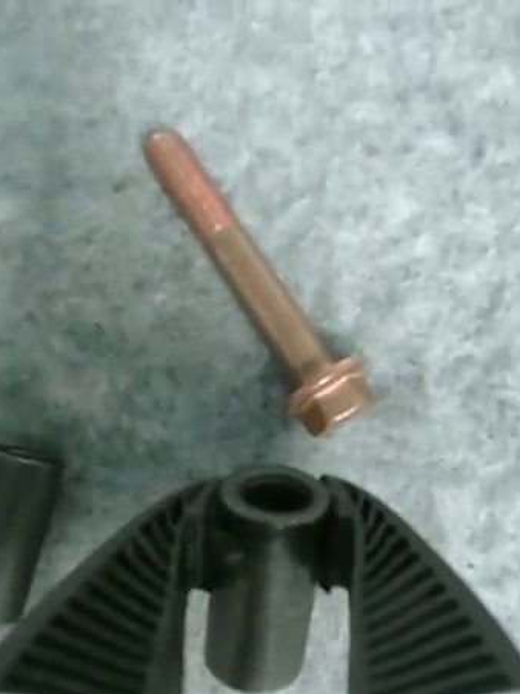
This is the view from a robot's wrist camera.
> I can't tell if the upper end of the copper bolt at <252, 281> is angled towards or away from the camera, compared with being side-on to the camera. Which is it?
Away.
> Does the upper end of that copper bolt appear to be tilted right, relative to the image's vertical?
No.
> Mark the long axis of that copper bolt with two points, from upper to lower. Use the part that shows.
<150, 132> and <346, 418>
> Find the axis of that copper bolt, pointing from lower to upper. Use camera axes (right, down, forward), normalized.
[-0.54, -0.80, 0.27]
